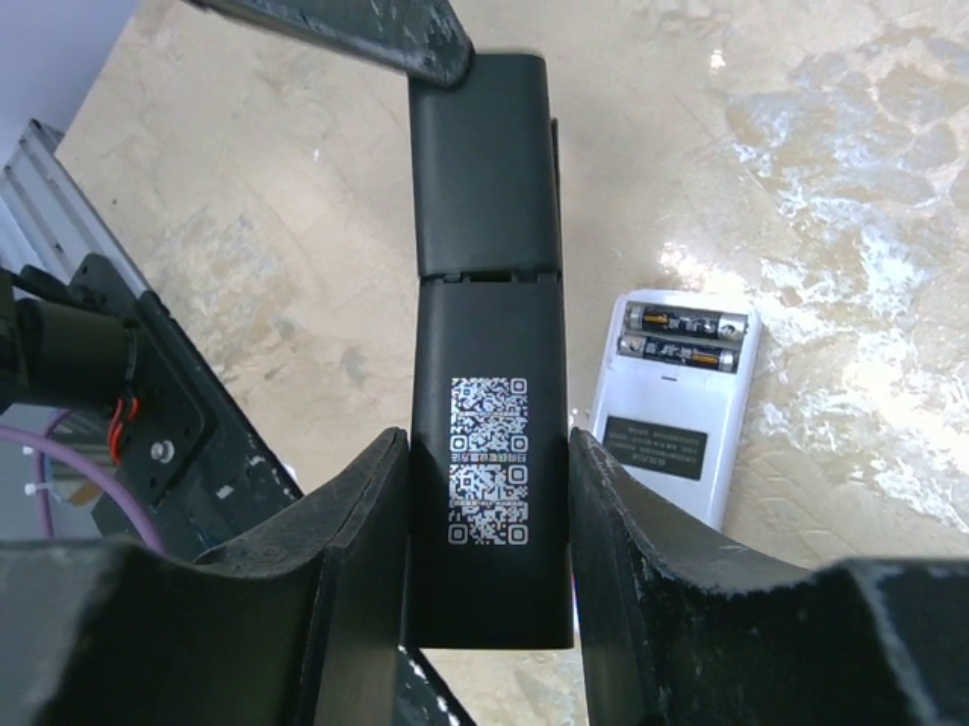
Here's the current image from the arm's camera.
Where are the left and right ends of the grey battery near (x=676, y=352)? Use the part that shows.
(x=618, y=342) and (x=737, y=362)

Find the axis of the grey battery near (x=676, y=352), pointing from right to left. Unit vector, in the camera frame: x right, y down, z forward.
[-0.83, -0.17, 0.53]

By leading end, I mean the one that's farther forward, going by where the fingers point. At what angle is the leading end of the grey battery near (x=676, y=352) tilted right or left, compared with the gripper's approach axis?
left by 61 degrees

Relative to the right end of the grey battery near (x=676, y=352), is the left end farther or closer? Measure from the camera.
farther

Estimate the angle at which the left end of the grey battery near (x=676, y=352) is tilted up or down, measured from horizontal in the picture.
up by 9 degrees

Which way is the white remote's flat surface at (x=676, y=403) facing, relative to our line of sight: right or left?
left

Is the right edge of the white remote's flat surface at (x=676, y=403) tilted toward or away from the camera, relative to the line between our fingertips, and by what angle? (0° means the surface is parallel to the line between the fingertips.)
toward by 26 degrees

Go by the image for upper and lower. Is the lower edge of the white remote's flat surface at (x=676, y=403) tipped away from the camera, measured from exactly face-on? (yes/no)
no

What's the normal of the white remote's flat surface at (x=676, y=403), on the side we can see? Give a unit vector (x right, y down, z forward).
[-0.46, -0.26, -0.85]

